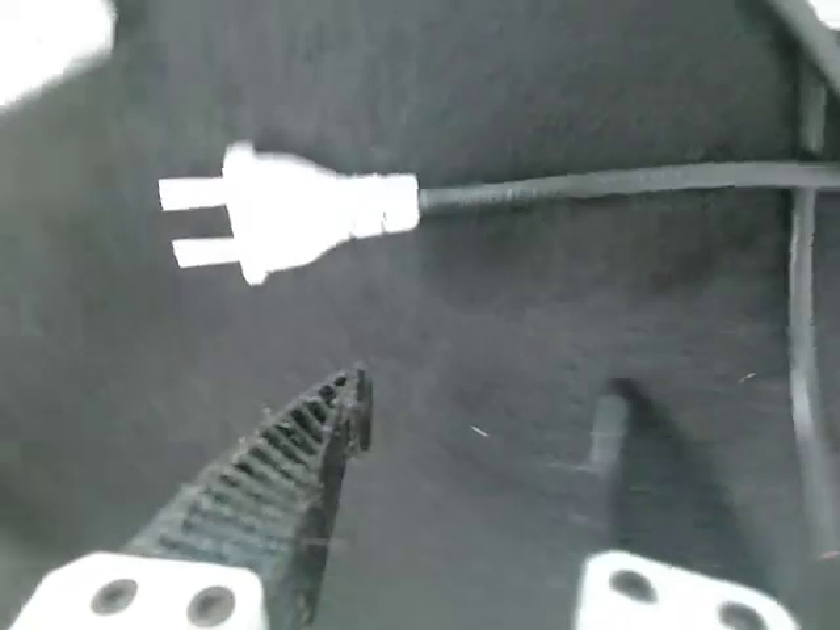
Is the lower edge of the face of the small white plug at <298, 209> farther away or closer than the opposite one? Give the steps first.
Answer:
Normal (right, down, forward): [-0.03, 0.53, -0.85]
Result: Farther away.
